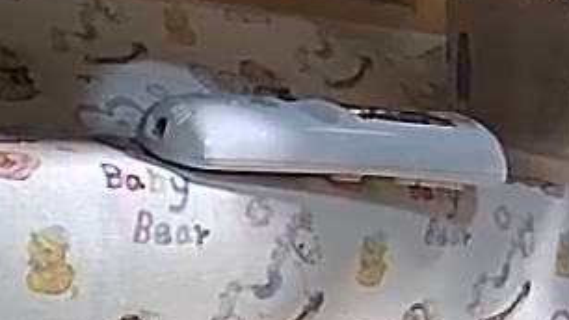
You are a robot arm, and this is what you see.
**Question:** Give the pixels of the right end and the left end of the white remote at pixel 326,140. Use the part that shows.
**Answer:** 509,159 and 140,125

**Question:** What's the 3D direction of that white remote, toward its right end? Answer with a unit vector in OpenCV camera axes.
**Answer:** (0.84, 0.05, 0.53)

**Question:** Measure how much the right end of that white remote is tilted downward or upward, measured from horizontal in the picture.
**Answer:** downward by 5 deg

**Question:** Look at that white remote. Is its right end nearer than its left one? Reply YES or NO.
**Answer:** NO

